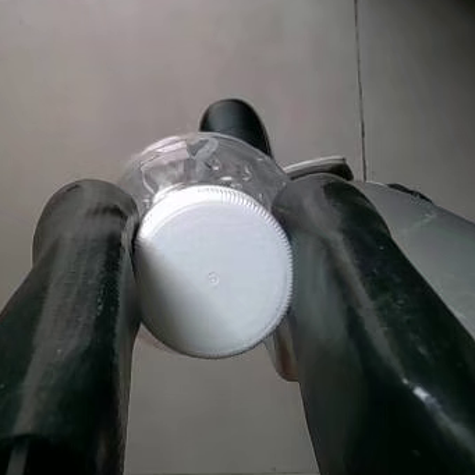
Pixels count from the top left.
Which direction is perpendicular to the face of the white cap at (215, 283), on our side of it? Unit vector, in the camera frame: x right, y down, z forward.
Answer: (0.02, 0.20, -0.98)
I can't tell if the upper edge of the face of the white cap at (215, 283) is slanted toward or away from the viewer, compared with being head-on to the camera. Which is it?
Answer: Toward the viewer
